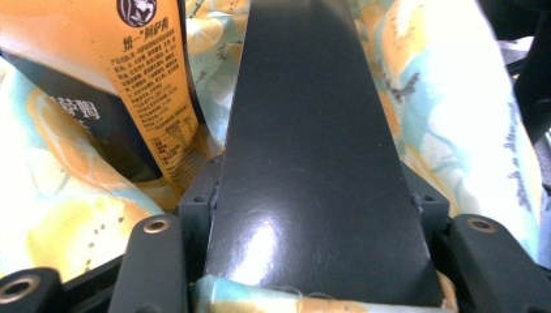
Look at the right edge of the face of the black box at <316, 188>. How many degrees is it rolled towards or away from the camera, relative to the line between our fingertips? 0°
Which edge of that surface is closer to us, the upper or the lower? the lower edge
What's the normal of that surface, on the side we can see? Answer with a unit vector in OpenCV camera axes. [0.01, -0.62, -0.78]
